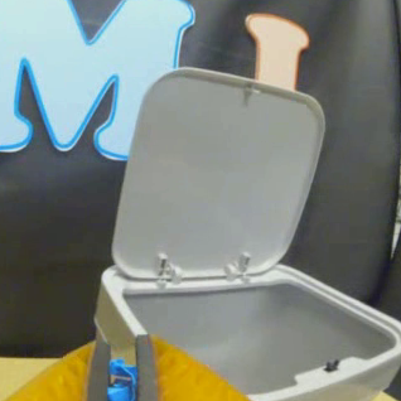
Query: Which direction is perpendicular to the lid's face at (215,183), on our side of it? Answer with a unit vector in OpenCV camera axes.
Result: x=0.48, y=0.29, z=-0.83
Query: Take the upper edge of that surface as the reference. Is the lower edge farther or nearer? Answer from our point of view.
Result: farther
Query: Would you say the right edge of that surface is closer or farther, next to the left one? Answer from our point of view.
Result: farther
